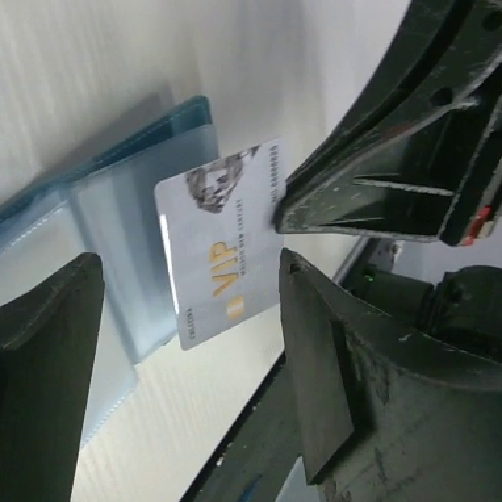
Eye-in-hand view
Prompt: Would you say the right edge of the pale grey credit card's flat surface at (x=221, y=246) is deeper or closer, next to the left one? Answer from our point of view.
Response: Deeper.

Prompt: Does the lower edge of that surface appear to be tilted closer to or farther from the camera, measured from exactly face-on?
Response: Farther.

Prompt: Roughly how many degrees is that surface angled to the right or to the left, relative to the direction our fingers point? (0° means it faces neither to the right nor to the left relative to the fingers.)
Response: Right by 30°.

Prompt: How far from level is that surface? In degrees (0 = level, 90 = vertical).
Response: 27°.

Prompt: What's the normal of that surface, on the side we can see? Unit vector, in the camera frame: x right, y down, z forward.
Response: x=0.55, y=0.52, z=-0.66

